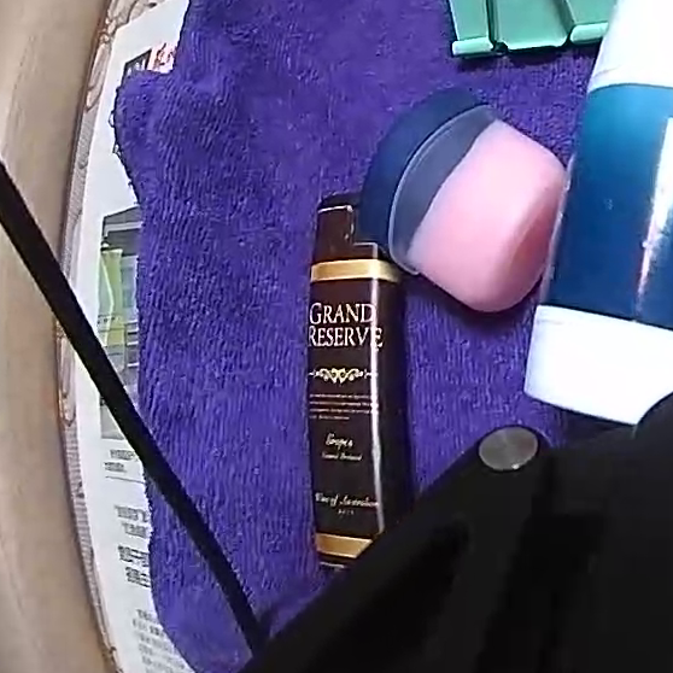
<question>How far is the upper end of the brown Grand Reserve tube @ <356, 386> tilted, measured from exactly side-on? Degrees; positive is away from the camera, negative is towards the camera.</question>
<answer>9</answer>
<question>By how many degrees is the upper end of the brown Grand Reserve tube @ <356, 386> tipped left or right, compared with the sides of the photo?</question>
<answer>Left by 3 degrees</answer>
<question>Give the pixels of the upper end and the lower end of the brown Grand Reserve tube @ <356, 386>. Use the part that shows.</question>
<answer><357, 196> and <379, 575></answer>
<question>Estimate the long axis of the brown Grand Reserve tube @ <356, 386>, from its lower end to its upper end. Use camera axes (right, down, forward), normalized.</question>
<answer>[0.05, -0.98, 0.22]</answer>
